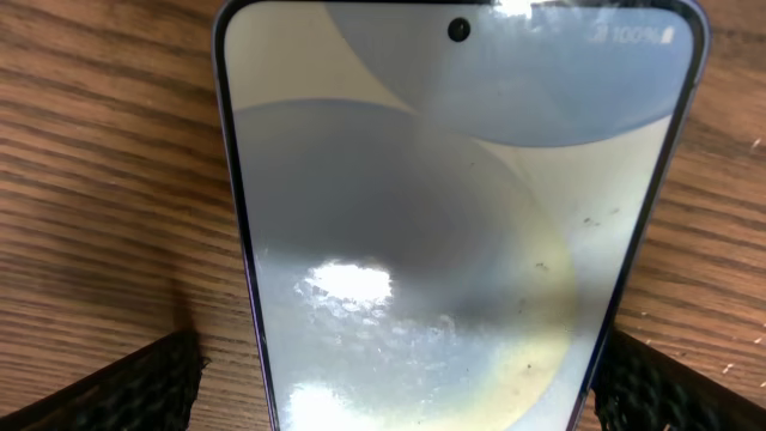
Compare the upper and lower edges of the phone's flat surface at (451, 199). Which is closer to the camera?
the upper edge

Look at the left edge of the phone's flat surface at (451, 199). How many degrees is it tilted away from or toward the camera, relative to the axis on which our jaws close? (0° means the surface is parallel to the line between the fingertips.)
away from the camera by 1°

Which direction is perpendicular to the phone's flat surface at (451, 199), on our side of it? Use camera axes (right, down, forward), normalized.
x=-0.03, y=0.41, z=-0.91

